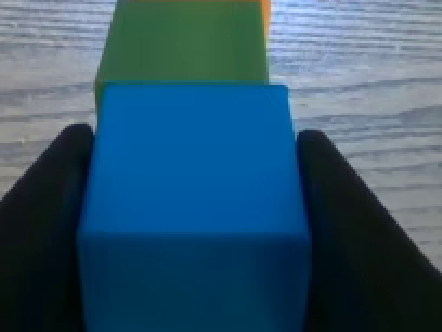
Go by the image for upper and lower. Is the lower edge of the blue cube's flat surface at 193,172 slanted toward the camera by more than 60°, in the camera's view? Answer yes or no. No
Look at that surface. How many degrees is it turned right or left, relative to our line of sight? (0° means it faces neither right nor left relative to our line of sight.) 2° right
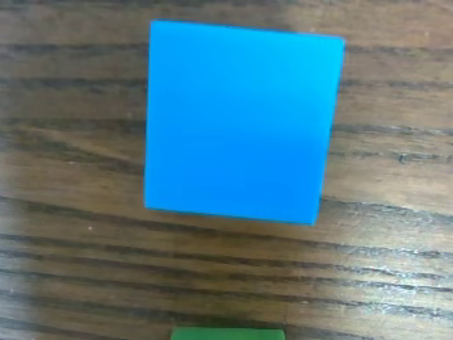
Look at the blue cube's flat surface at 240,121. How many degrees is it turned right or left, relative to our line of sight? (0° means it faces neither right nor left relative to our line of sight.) 3° left
